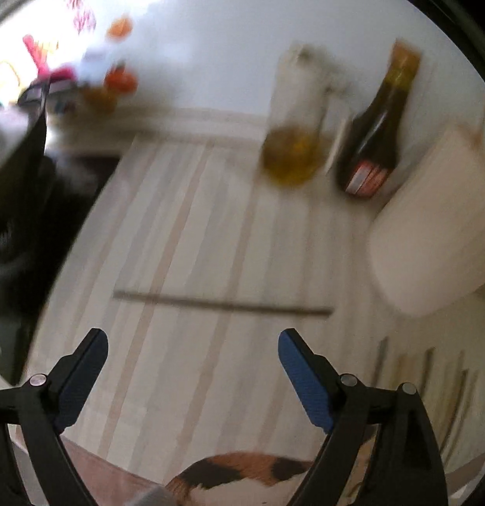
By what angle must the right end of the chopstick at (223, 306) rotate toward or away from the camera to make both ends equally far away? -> 0°
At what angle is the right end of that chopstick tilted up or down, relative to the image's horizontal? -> 5° down
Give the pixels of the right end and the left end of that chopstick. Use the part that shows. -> (334, 312) and (112, 293)
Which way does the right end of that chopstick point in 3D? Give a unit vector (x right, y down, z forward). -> (1.00, 0.08, 0.06)
